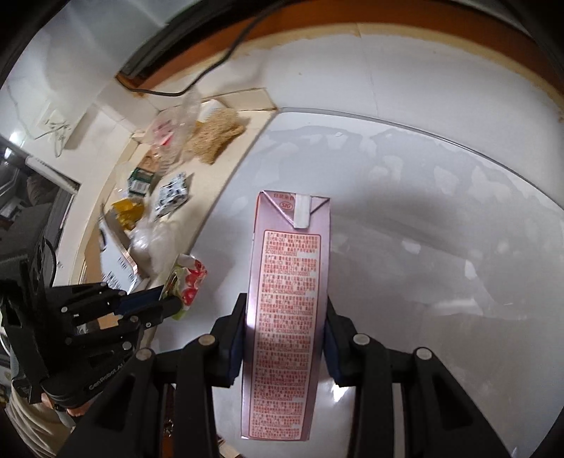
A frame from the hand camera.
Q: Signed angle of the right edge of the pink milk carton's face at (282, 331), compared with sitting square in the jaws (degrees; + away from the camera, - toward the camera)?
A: 0
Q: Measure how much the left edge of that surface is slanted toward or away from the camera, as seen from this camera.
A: 0°
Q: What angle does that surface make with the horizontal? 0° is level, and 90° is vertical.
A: 25°
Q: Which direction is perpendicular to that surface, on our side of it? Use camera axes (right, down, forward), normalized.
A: x=0.00, y=-0.29, z=-0.96
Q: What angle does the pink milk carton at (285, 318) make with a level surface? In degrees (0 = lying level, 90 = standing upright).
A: 3°
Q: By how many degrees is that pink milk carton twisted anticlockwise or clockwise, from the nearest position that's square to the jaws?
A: clockwise by 5°
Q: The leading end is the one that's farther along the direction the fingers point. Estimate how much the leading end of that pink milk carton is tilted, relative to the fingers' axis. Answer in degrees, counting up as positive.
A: 62
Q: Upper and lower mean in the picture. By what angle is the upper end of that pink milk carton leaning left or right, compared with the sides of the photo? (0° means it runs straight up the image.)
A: right by 5°
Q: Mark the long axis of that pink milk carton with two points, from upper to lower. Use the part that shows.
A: (295, 192) and (273, 441)
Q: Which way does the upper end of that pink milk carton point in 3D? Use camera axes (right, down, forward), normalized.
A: x=0.09, y=-0.95, z=0.29
